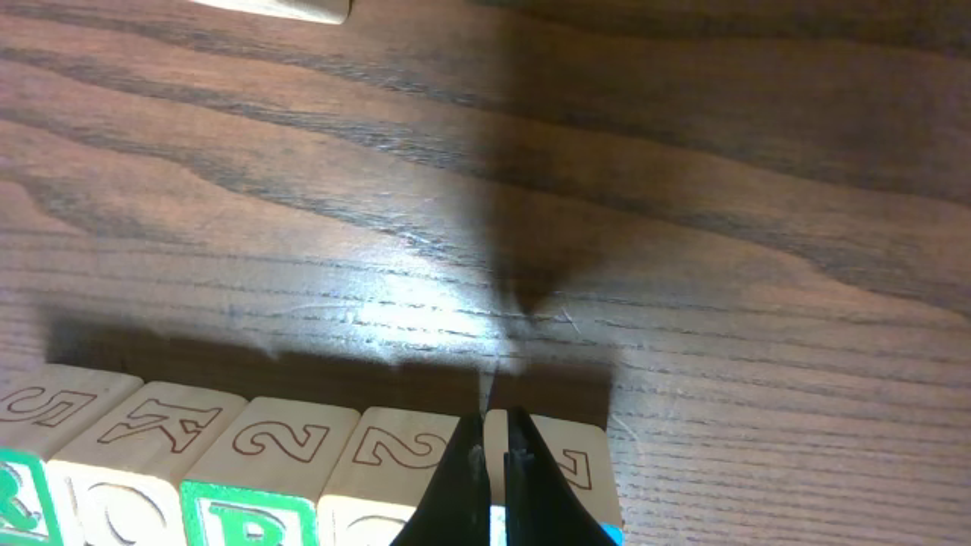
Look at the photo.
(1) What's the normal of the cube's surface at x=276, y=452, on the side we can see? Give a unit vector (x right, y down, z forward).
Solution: (0.09, -0.91, -0.40)
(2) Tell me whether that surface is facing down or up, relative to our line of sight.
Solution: up
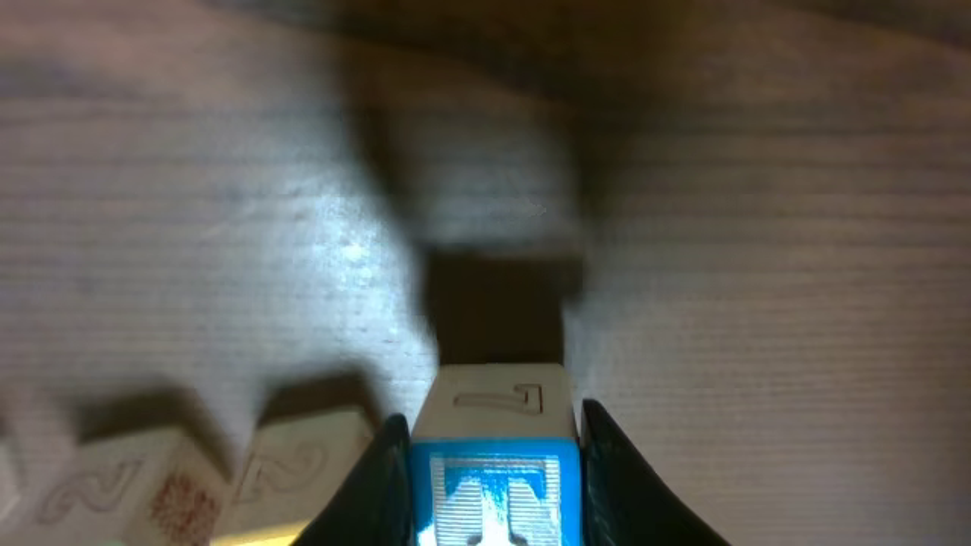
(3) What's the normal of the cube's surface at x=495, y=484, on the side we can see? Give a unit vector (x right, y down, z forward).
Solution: (-0.08, 0.14, -0.99)
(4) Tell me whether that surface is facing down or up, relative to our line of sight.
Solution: down
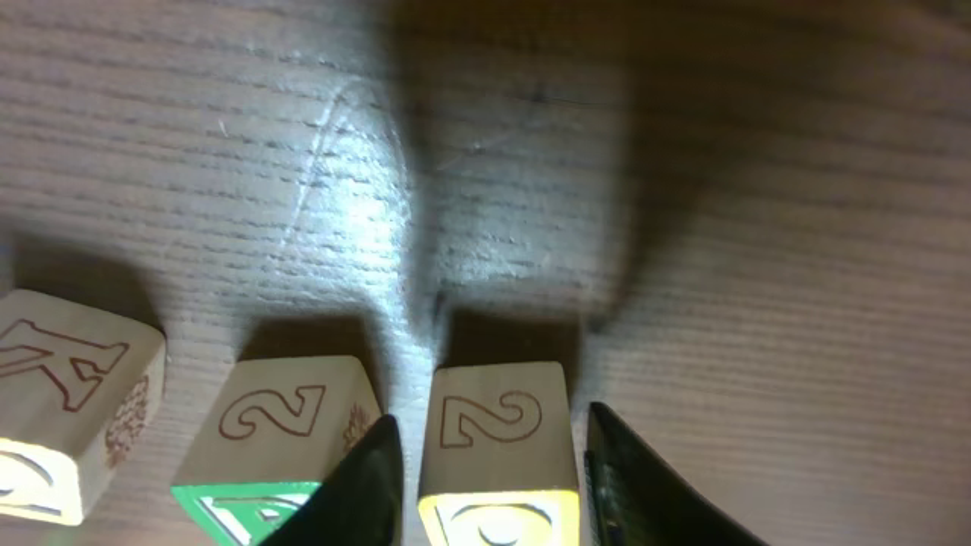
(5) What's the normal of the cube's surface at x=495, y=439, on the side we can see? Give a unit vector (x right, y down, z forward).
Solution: (-0.07, -0.77, -0.64)
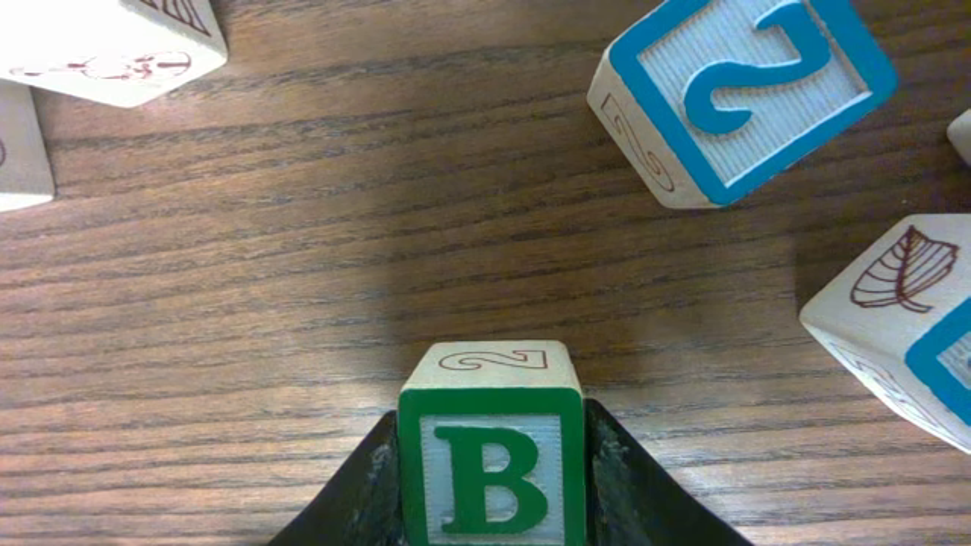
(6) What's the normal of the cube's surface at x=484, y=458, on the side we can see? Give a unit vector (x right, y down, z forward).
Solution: (-0.05, 0.04, -1.00)
